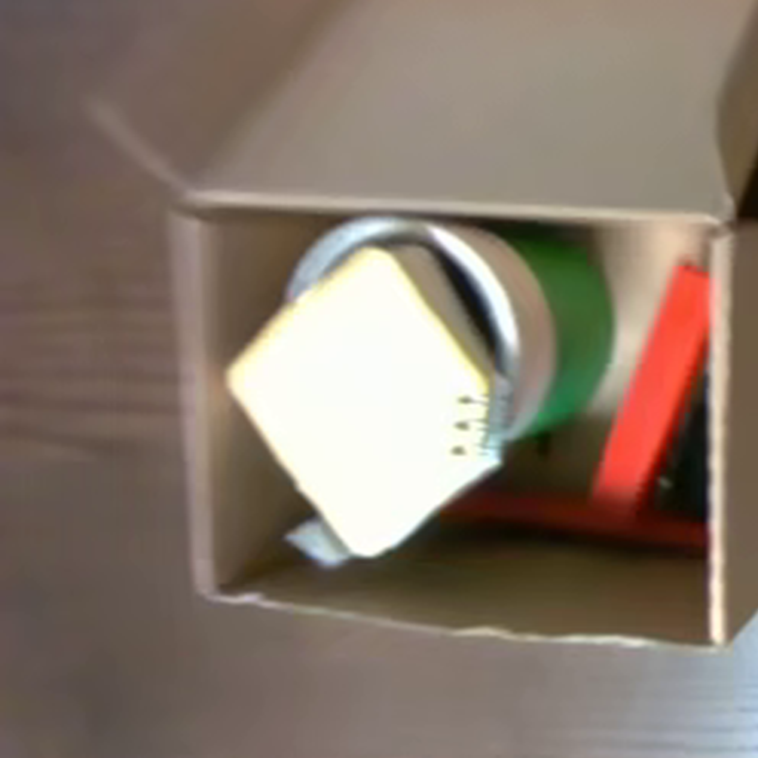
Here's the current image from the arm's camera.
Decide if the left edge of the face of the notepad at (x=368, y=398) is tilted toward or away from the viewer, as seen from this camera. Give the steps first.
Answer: Normal (right, down, forward): [-0.58, 0.11, -0.81]
Result: away from the viewer
